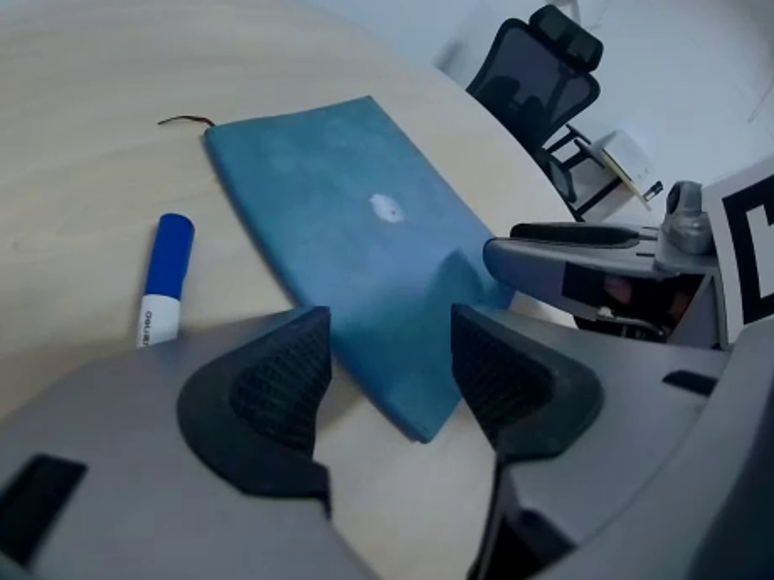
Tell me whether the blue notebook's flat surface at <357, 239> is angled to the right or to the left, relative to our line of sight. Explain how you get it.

Normal (right, down, forward): x=0.39, y=-0.32, z=-0.86
Result: Right

